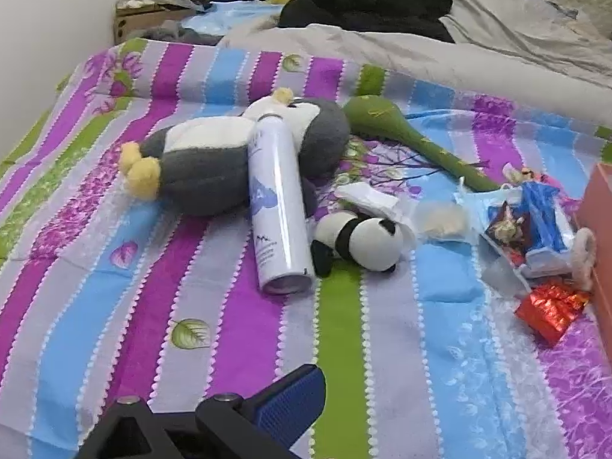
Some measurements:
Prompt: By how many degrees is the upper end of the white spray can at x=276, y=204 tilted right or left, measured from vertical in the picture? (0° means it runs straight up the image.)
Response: left by 4°

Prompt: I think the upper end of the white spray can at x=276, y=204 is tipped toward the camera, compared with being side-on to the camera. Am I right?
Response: no

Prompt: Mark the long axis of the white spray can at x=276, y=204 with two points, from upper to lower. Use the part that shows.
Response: x=272, y=113 and x=286, y=294

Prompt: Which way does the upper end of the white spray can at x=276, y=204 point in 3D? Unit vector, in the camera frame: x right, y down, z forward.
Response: x=-0.12, y=-0.87, z=0.47

